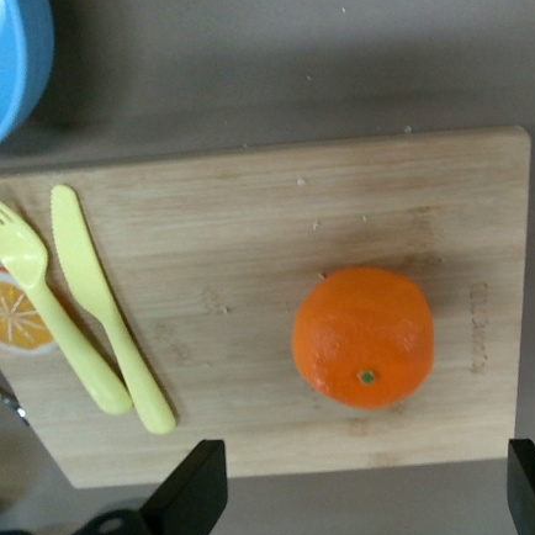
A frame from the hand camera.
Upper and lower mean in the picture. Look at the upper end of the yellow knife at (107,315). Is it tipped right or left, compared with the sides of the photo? left
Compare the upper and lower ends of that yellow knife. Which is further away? lower
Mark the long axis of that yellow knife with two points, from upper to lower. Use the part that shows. (45,188) and (165,434)
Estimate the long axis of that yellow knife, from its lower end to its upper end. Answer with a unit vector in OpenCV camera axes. [-0.23, -0.87, -0.43]
